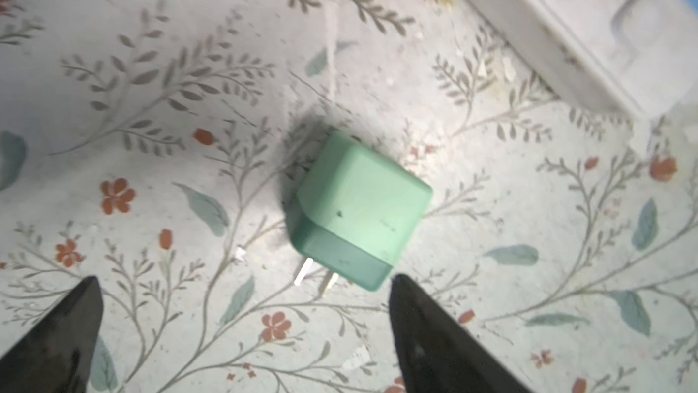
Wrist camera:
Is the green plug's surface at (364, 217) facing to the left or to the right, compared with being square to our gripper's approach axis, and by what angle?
left by 1°
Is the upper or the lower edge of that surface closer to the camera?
upper
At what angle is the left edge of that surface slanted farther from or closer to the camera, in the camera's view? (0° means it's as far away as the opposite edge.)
closer by 20°
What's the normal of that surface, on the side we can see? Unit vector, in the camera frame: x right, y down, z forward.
x=0.29, y=0.34, z=-0.90
